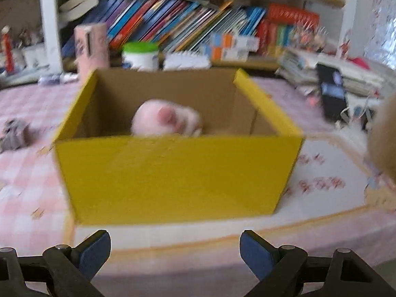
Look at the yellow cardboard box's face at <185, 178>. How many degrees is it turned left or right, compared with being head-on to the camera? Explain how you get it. Normal (right, down, forward): [0.17, 0.57, -0.80]
Result: 10° right
